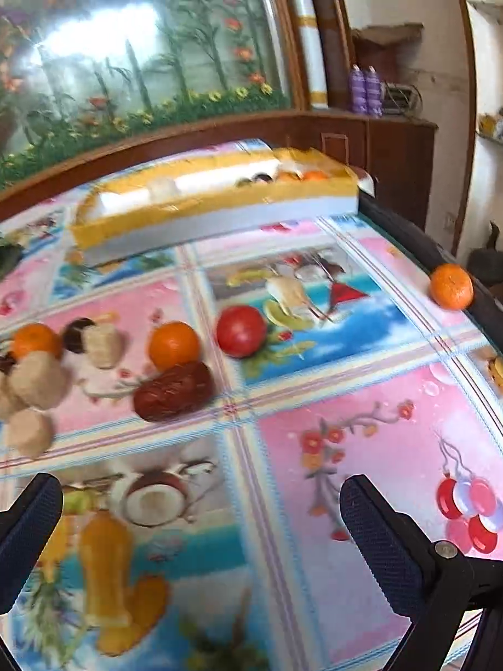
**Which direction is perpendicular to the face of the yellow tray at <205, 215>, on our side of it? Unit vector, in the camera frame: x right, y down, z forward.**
(0.26, 0.74, -0.62)

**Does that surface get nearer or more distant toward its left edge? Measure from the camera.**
nearer

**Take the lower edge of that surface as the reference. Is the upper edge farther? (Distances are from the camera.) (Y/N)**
N

